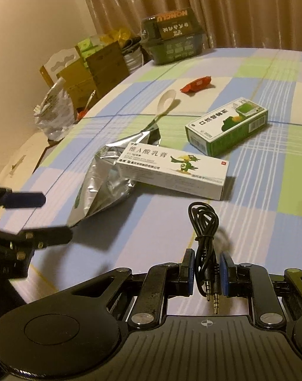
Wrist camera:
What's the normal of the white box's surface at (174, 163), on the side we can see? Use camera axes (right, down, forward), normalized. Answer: [-0.16, -0.54, -0.82]
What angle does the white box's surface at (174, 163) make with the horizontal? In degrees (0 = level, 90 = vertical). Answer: 15°
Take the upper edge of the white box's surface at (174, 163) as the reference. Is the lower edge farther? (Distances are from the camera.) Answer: no
